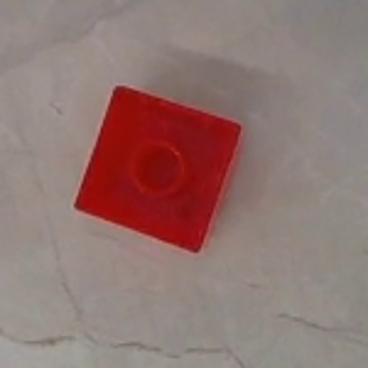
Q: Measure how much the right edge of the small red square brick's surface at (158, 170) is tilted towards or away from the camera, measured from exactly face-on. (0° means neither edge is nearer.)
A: 7 degrees towards
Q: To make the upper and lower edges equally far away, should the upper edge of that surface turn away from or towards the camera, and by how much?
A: turn it 5 degrees towards the camera
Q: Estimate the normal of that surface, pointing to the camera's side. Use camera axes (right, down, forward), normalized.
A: x=-0.09, y=-0.07, z=-0.99
